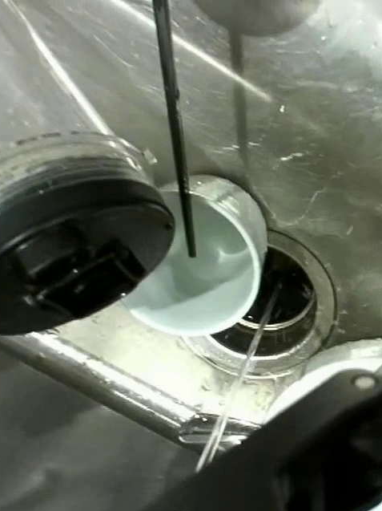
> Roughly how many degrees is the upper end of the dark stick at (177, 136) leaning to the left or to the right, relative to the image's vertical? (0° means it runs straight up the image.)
7° to the left
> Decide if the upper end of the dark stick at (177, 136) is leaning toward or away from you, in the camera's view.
toward me
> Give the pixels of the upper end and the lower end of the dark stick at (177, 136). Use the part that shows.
(159, 0) and (192, 257)
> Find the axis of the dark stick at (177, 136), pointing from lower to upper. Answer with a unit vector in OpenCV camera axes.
(-0.11, -0.93, -0.36)
